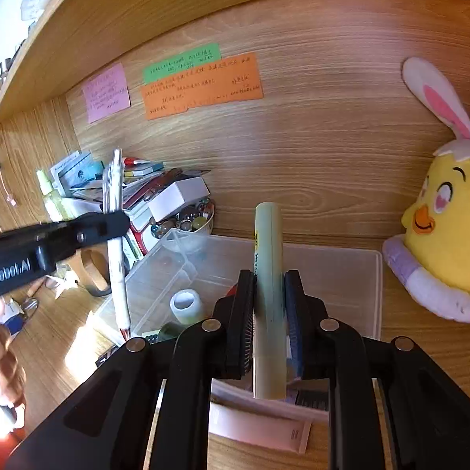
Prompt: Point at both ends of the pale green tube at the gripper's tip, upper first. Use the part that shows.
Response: 268,202 and 269,399

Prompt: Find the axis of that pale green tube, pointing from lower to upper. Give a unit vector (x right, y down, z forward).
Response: [0.06, -0.87, 0.50]

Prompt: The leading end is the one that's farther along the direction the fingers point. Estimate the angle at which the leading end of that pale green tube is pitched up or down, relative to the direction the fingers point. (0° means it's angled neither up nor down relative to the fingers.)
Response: Up by 41 degrees

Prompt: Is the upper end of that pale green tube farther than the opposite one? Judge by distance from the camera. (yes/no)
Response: Yes

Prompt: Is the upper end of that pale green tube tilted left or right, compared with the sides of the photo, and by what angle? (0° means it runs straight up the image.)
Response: 0 degrees

